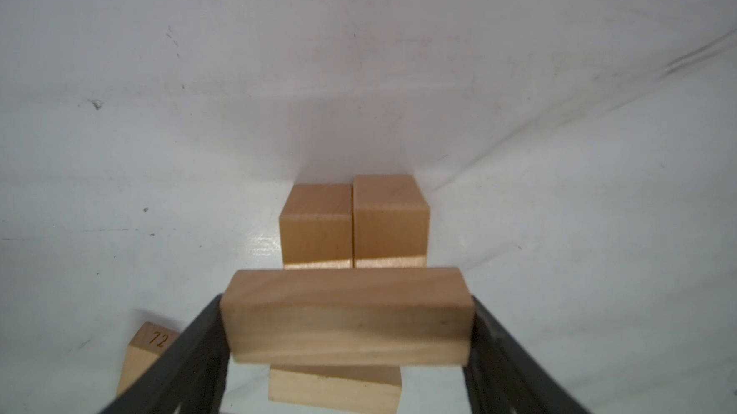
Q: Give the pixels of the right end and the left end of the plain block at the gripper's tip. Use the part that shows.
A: x=476, y=318 and x=217, y=322
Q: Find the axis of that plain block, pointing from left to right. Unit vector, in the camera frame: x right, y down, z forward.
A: [1.00, -0.06, -0.02]
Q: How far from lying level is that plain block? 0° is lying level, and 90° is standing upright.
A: 2 degrees
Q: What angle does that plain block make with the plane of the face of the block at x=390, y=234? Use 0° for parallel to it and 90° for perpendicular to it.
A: 3 degrees
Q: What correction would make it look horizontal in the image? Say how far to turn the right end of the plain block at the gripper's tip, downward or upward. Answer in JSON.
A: {"turn": "down", "degrees": 1}
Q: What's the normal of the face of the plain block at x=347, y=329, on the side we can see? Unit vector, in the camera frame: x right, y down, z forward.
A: [0.01, 0.47, -0.88]
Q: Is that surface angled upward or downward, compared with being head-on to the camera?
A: down
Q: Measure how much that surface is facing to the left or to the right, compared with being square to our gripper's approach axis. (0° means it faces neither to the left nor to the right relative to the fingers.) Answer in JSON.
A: {"direction": "left", "degrees": 4}
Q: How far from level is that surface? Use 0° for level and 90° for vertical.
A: 2 degrees
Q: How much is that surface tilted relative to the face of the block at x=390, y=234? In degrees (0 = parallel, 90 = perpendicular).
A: 3 degrees
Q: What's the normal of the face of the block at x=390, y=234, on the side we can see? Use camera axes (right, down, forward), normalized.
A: [0.06, 0.45, -0.89]
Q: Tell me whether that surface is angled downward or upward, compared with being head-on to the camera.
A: down
